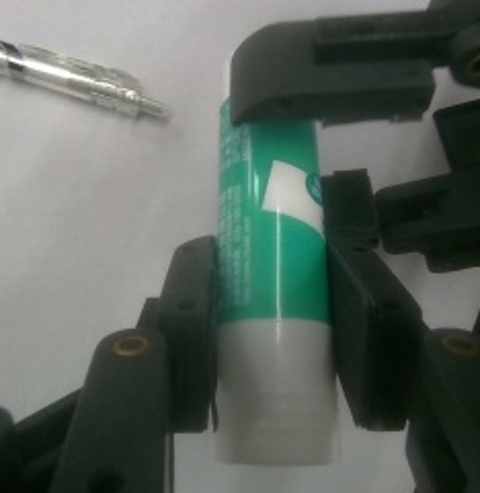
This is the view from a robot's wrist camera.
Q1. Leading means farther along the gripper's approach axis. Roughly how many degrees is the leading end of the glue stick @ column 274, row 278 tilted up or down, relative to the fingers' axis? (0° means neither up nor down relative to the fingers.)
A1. up by 57°

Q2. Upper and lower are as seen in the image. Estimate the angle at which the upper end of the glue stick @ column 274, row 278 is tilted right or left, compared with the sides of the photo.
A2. 0°

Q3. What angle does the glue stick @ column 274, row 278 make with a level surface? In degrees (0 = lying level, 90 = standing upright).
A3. 1°

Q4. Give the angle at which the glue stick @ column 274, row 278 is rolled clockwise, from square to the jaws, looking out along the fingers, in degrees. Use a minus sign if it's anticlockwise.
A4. 2

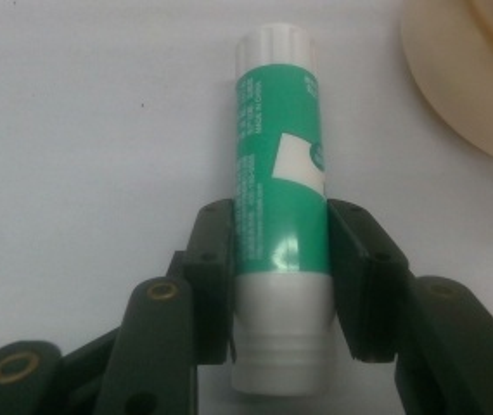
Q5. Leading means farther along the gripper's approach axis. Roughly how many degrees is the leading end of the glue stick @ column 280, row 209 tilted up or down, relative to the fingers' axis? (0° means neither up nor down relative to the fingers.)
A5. up by 63°

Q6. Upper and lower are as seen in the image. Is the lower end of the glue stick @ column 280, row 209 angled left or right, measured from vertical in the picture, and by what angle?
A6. right by 2°

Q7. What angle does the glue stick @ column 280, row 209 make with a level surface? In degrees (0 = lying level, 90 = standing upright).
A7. 7°

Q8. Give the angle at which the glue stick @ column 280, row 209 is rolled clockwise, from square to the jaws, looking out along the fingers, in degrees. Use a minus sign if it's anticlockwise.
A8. -1

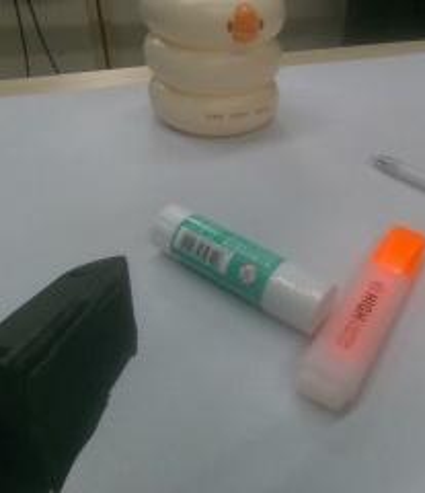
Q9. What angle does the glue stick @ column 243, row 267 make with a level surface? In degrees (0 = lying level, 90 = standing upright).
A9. 2°

